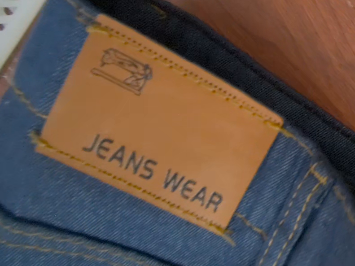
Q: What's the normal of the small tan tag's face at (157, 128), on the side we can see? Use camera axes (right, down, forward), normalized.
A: [-0.52, 0.27, -0.81]
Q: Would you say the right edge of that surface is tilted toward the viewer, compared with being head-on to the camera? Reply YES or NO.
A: YES
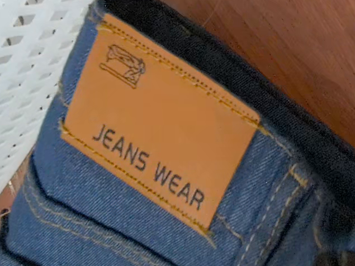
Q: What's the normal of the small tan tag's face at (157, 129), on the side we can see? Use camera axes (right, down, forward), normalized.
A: [-0.48, 0.35, -0.81]
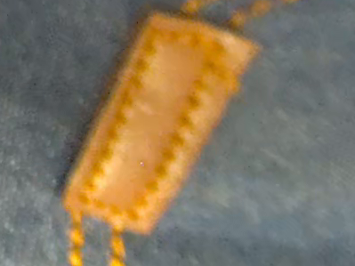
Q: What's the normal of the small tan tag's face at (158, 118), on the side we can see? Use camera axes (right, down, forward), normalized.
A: [0.26, 0.68, -0.69]
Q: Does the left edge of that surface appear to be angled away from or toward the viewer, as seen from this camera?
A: Toward
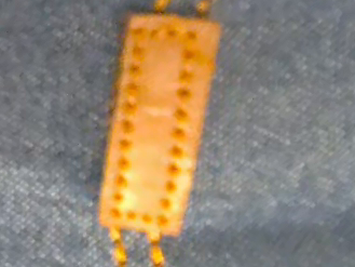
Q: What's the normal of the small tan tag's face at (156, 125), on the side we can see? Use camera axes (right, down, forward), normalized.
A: [0.33, 0.57, -0.76]
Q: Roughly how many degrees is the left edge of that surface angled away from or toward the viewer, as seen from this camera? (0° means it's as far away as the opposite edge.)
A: Toward by 22 deg
